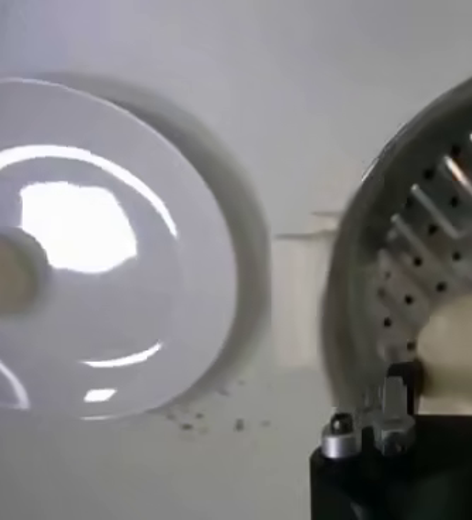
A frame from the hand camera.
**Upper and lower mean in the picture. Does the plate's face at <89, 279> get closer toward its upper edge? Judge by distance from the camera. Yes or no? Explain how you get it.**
Normal (right, down, forward): [-0.37, 0.26, -0.89]
Result: Yes.

